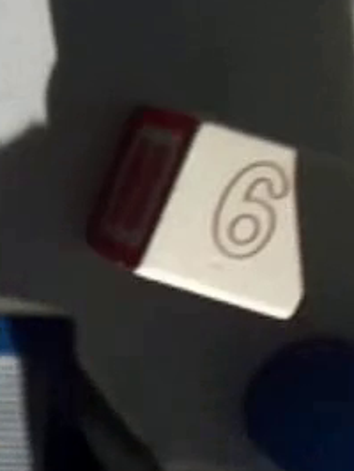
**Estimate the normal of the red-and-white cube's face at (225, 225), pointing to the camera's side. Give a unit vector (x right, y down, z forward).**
(0.38, 0.20, -0.90)

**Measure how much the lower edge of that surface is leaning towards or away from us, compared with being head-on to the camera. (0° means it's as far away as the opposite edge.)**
Away by 12 degrees.

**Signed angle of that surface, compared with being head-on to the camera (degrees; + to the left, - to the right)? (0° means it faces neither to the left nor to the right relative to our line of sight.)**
-24

